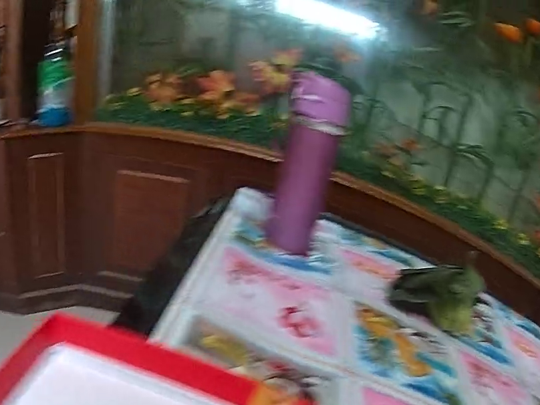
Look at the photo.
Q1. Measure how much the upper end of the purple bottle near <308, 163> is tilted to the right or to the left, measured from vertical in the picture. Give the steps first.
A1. Ends: upper <333, 78>; lower <280, 249>
Result: 17 degrees to the right

